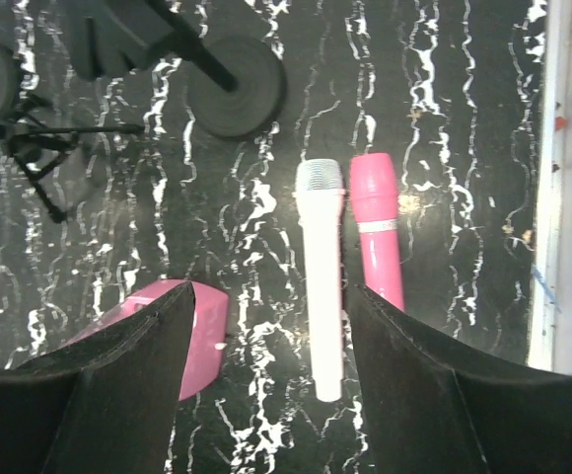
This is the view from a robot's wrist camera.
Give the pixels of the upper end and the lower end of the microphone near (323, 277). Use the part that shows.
(316, 159) and (329, 401)
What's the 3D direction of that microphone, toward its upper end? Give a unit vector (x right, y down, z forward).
[-0.06, -0.99, -0.10]
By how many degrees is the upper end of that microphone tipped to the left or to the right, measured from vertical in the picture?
3 degrees left
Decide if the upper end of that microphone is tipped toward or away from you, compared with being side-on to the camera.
Toward
